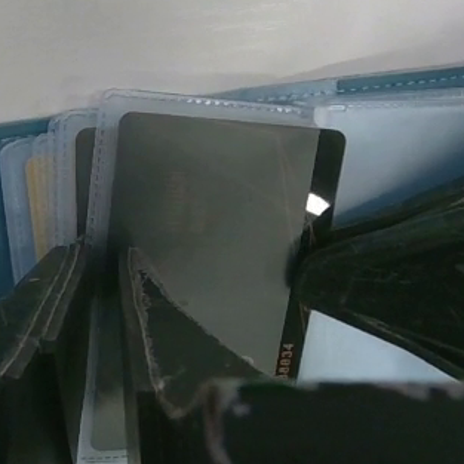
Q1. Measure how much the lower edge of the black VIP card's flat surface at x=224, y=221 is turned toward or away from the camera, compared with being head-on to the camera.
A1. 18 degrees away.

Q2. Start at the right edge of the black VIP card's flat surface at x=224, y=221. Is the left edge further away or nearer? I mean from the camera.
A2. Nearer.

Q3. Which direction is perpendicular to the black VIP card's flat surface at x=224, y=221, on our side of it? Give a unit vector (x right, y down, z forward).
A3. [0.37, 0.31, -0.87]

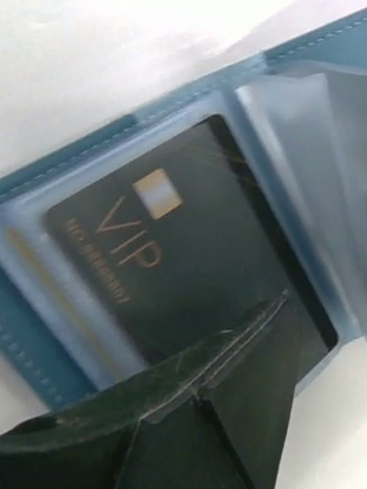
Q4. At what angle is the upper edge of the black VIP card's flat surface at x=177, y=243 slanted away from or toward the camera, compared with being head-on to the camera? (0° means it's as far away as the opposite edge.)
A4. 7 degrees toward.

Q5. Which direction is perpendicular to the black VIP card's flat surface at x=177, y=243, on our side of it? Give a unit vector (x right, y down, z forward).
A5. [0.34, 0.12, -0.93]

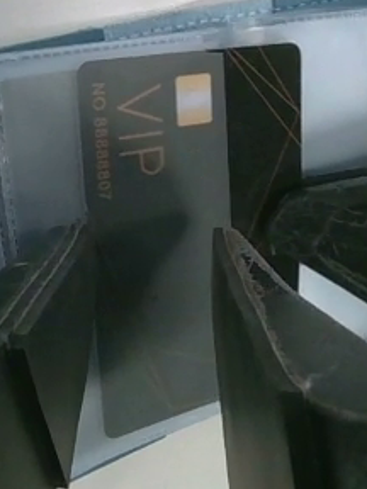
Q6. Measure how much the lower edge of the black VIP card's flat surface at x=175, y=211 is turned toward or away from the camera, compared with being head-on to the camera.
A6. 18 degrees away.

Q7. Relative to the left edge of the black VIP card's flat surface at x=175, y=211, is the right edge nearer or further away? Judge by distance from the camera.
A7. Further away.

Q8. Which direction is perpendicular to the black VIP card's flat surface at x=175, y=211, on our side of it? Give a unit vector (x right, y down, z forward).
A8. [0.41, 0.32, -0.85]

